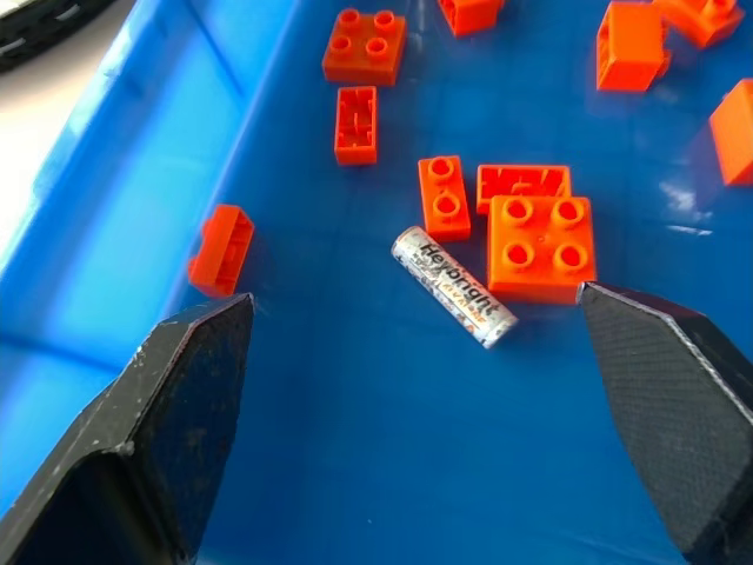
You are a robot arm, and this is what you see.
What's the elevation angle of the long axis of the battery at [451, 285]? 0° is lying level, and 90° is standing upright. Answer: 1°.
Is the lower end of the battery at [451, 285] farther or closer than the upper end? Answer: Closer.
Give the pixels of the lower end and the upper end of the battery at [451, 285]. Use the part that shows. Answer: [502, 337] and [401, 234]
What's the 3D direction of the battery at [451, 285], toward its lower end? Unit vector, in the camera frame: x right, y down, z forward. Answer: x=0.63, y=0.70, z=-0.34
